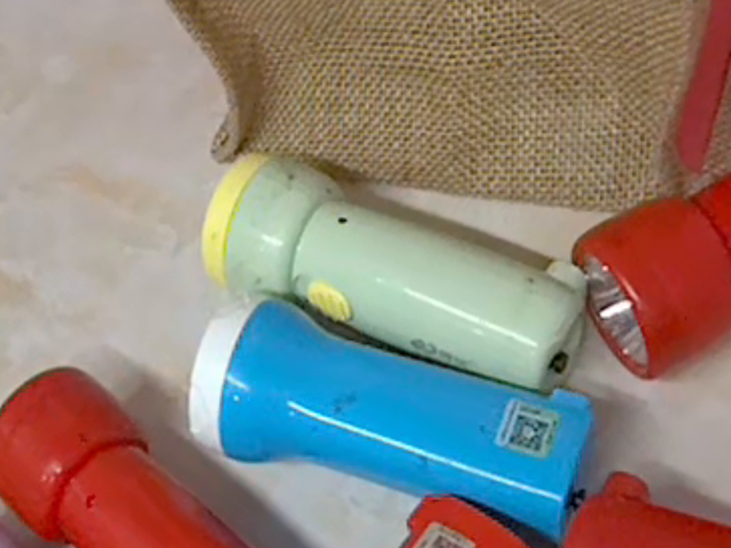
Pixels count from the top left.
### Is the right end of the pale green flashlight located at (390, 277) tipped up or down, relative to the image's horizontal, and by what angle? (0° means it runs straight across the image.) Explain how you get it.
Ends: right (570, 358); left (212, 197)
Result: 24 degrees down

